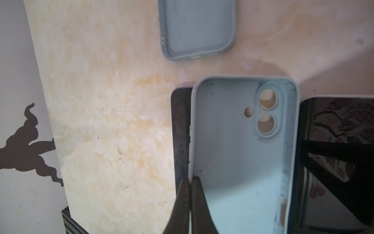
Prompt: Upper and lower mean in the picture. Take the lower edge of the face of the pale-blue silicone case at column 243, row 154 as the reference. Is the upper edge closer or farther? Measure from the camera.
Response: Closer.

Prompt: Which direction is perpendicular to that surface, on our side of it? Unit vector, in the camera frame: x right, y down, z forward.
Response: x=0.04, y=0.16, z=-0.99

